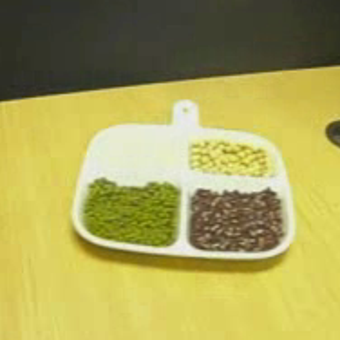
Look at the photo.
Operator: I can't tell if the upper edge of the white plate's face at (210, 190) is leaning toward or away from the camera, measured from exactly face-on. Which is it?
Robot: away
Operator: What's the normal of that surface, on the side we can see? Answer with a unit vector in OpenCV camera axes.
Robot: x=0.05, y=-0.78, z=-0.62
